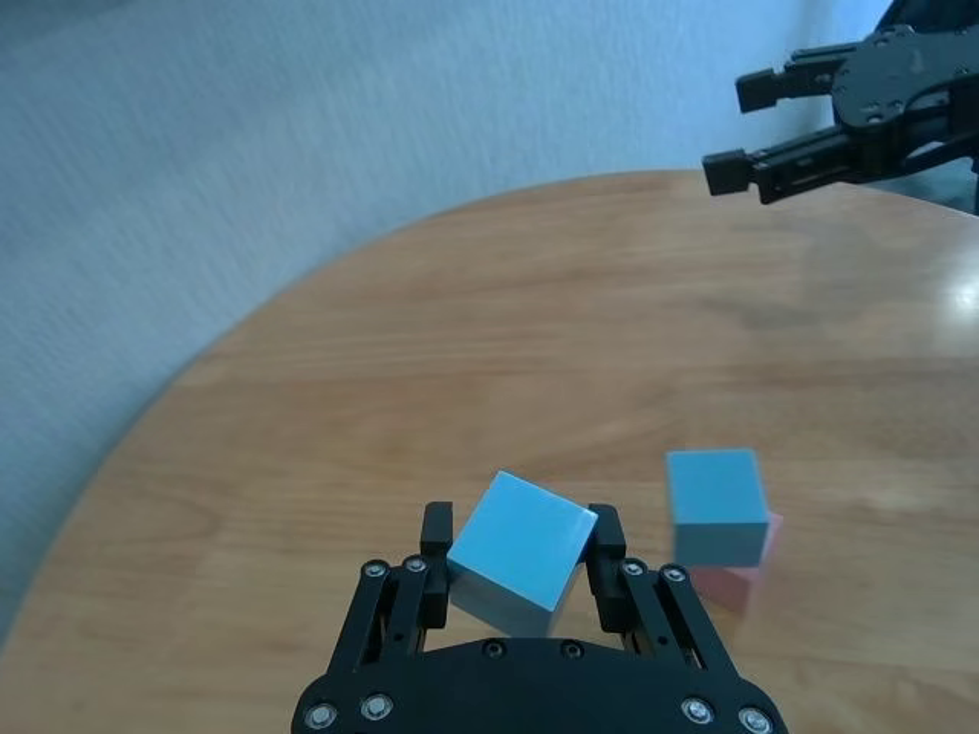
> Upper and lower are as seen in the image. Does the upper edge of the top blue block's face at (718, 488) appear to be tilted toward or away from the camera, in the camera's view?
Away.
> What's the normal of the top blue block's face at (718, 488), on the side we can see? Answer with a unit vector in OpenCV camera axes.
(-0.22, -0.71, -0.66)
